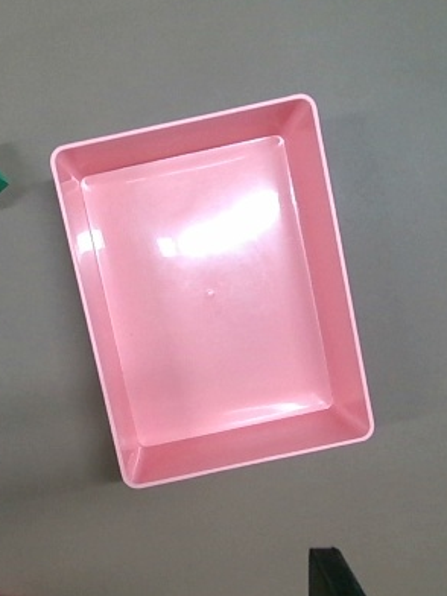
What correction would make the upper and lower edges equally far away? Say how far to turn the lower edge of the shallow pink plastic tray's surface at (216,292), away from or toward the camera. Turn it 2° toward the camera
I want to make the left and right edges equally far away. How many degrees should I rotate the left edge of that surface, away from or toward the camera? Turn it 4° away from the camera
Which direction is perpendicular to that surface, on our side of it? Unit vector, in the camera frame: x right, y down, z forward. (0.07, 0.04, -1.00)
